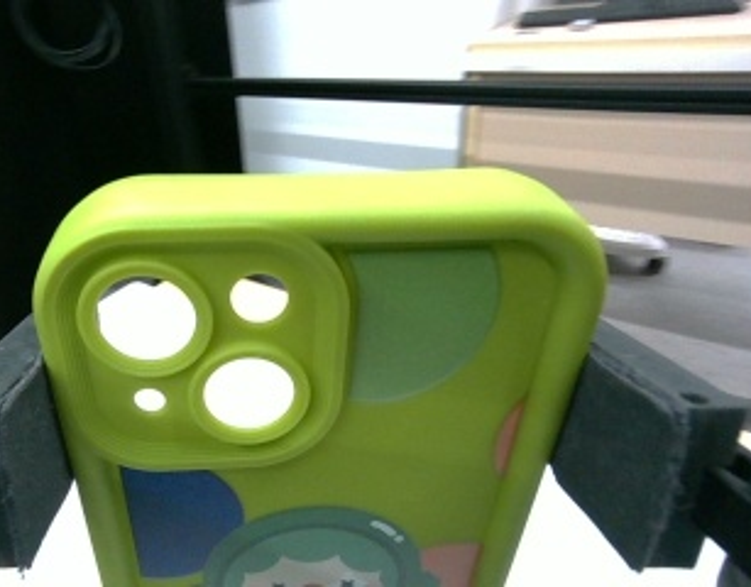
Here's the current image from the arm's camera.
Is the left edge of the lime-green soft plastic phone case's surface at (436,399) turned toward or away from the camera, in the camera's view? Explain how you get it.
Normal (right, down, forward): [0.22, 0.43, -0.87]
Result: Toward.

